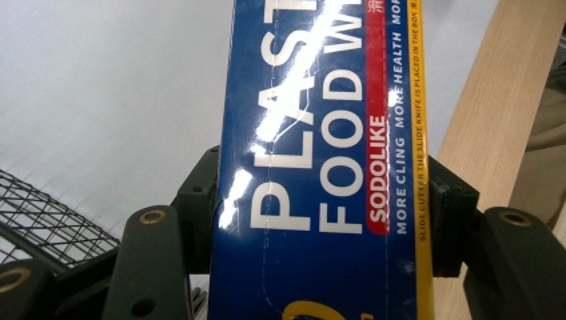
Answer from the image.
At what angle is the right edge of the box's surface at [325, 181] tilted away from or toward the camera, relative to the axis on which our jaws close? 4 degrees toward the camera
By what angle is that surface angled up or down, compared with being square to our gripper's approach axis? 29 degrees up
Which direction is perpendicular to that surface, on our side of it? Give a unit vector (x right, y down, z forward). x=-0.07, y=-0.20, z=-0.98
